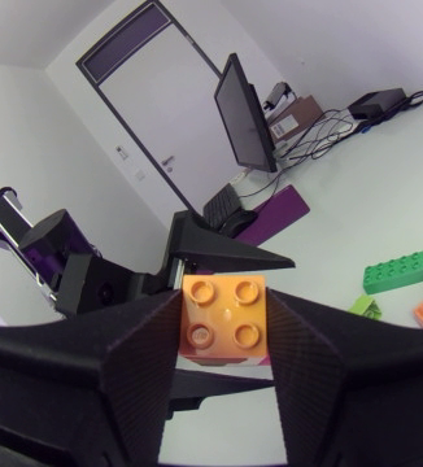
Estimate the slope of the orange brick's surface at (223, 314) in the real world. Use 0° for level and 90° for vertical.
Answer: 62 degrees
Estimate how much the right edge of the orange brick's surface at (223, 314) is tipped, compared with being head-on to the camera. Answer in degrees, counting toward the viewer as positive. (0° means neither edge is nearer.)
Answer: 0
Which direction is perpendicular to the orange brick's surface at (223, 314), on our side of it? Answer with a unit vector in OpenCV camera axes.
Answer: (-0.05, -0.24, -0.97)
